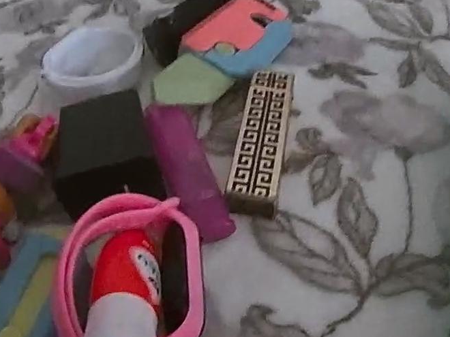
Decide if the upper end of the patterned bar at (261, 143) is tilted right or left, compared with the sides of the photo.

right

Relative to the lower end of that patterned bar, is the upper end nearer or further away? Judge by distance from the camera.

further away

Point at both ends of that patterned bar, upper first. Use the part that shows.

(271, 70) and (249, 216)

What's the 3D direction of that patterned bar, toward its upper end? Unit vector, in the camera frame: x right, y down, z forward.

(0.17, -0.77, 0.61)

